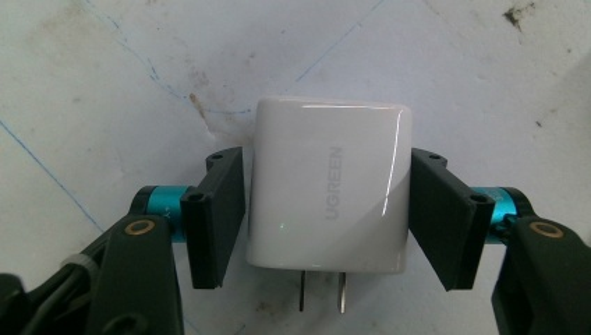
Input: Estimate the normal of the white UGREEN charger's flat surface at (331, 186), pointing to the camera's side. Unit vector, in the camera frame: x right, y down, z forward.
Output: x=0.02, y=-0.02, z=-1.00
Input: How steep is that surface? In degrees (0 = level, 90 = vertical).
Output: 3°
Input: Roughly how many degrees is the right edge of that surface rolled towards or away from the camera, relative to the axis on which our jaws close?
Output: Away by 1°
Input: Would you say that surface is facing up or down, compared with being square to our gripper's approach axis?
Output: Up
